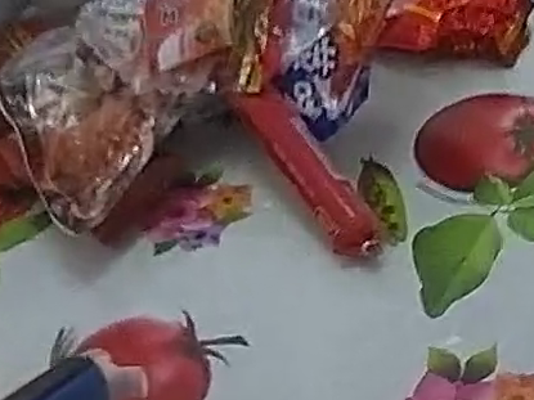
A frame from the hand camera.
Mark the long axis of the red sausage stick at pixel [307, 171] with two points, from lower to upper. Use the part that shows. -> [371, 255] and [243, 87]
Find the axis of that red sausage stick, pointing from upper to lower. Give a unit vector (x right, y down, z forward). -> [0.47, 0.67, -0.57]
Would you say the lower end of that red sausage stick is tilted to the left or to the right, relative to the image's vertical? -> right
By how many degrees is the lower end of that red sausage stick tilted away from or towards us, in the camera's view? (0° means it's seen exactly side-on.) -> 35 degrees towards
